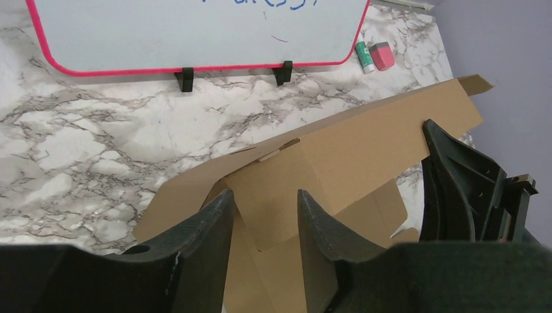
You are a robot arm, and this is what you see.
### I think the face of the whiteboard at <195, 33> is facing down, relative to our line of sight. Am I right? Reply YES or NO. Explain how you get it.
Normal (right, down, forward): [0.52, 0.59, -0.62]
Result: YES

